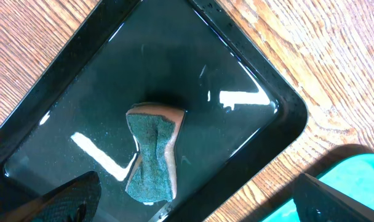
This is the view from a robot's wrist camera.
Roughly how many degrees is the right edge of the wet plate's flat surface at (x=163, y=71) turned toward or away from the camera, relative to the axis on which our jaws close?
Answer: 3° away
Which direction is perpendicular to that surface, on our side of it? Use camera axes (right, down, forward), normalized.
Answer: x=0.01, y=0.26, z=-0.97
